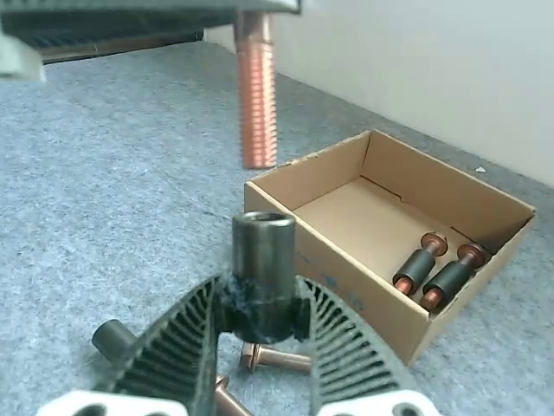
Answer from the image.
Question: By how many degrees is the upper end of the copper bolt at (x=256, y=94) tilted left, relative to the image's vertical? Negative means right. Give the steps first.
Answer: Ends: upper (x=253, y=11); lower (x=258, y=168)
Result: 2

